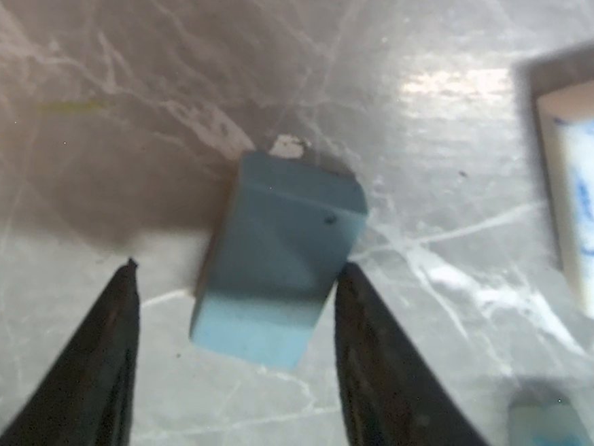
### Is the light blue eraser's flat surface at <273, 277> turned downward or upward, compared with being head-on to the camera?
down

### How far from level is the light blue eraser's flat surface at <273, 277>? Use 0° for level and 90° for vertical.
1 deg

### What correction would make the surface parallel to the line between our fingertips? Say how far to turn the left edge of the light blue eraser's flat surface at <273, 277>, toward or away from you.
turn it 4 deg toward me

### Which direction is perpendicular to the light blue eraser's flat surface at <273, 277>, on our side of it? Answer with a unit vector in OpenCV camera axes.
[0.03, 0.69, -0.72]

